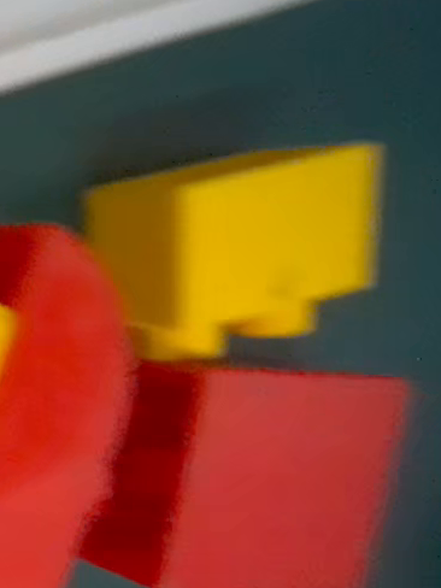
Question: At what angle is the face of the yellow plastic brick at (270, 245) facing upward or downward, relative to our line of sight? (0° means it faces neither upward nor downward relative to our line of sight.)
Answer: 8 deg down.

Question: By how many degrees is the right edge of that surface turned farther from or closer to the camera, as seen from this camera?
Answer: 54 deg farther.

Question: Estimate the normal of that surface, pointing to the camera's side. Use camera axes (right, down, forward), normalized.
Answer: [0.79, 0.11, -0.61]

